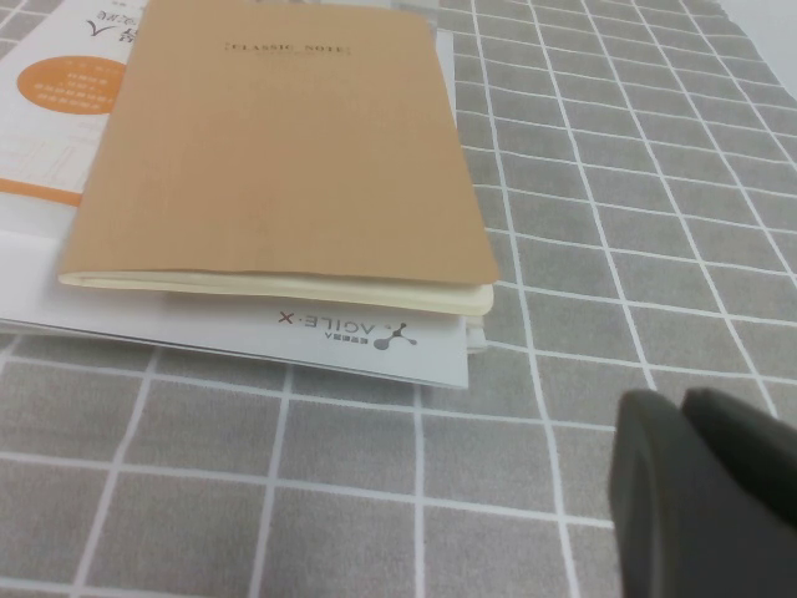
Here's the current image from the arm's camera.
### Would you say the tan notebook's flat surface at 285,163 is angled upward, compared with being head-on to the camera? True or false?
True

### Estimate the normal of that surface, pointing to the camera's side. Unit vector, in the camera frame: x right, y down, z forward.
(0.13, -0.72, -0.69)

